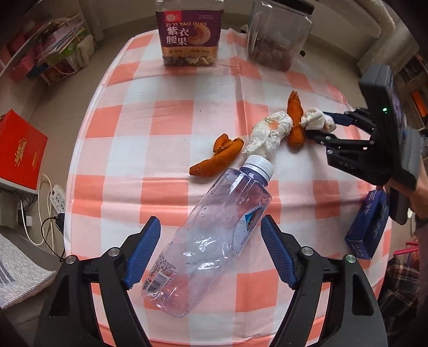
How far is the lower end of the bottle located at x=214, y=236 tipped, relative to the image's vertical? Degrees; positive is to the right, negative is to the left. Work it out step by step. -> Ends: lower x=157, y=307; upper x=264, y=158
Result: -36
